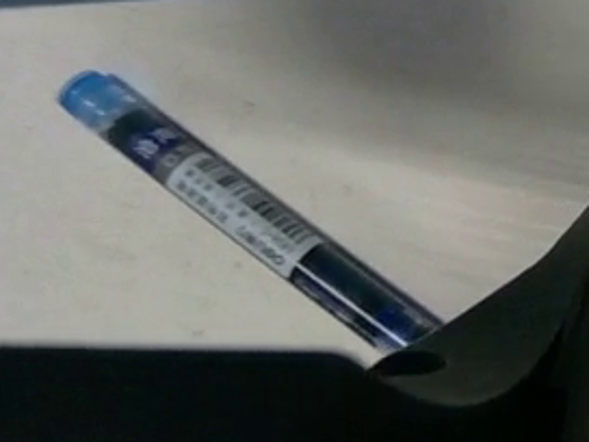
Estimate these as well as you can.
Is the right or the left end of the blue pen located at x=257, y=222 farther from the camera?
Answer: Left.
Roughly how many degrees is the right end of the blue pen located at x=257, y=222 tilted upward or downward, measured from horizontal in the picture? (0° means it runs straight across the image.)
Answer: Down by 38 degrees.
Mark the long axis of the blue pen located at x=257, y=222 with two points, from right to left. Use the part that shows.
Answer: x=420, y=348 and x=73, y=78
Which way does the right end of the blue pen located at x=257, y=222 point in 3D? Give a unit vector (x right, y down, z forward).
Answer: (0.72, 0.61, -0.32)
